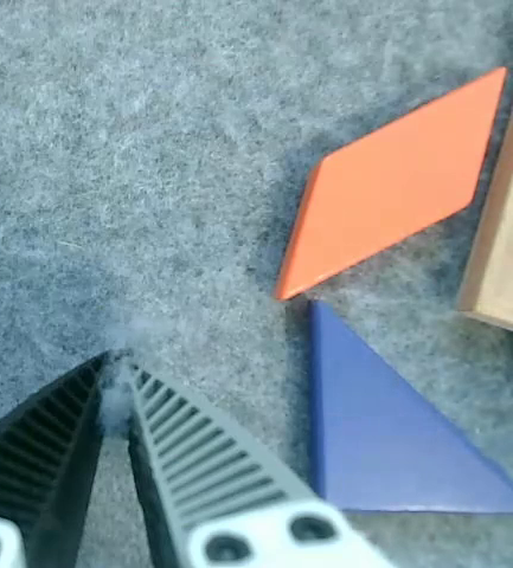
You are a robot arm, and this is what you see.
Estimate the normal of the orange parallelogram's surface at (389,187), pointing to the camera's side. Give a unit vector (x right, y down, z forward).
[0.20, -0.05, -0.98]

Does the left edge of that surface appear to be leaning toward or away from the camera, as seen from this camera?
Toward the camera

